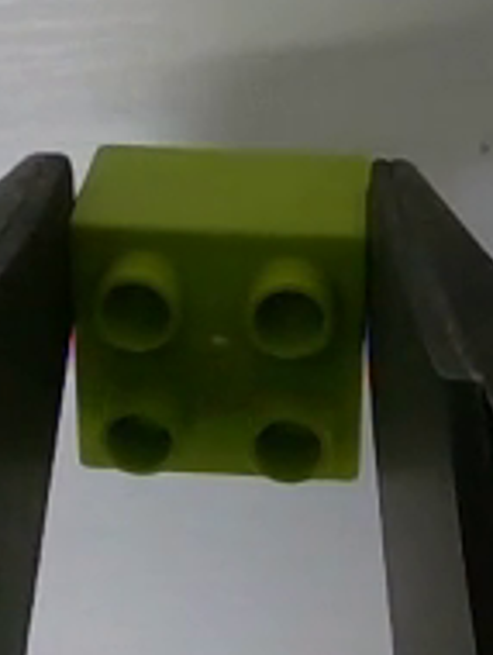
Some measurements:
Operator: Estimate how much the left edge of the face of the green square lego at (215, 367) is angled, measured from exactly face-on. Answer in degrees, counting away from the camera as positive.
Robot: 7
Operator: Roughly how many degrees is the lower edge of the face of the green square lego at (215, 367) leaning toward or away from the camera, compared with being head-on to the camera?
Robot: 33° away from the camera
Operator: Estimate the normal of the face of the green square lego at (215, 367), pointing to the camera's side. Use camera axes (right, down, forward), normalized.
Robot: (-0.08, 0.52, -0.85)
